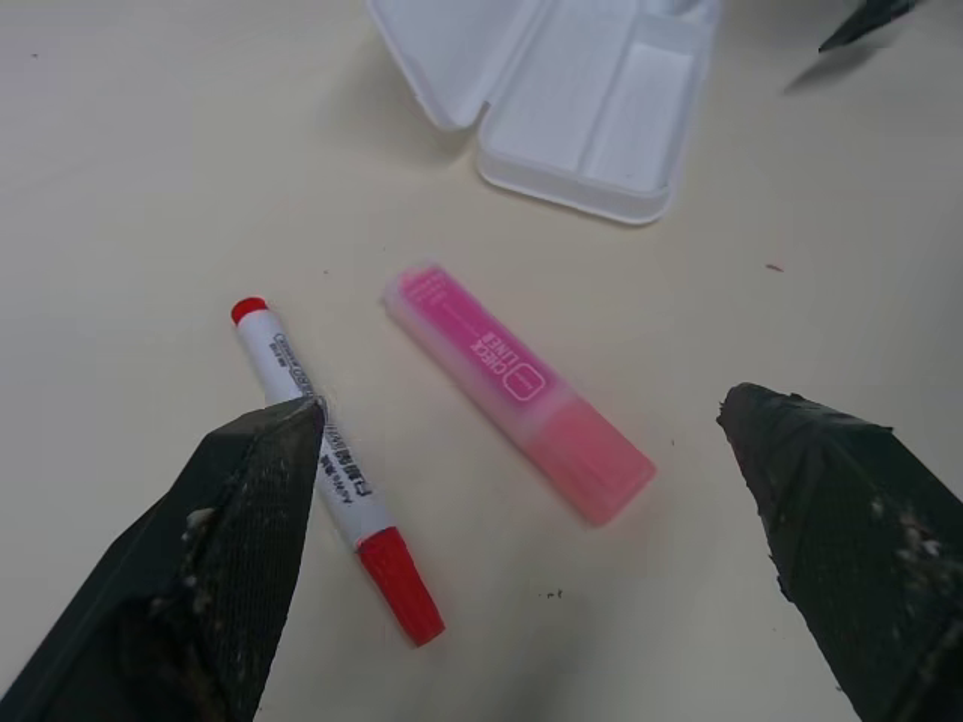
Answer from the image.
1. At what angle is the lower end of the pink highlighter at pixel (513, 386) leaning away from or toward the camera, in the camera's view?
Toward the camera by 18 degrees.
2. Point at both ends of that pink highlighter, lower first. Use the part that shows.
(627, 502) and (403, 273)
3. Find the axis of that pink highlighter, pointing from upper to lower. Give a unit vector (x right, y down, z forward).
x=0.65, y=0.67, z=-0.36
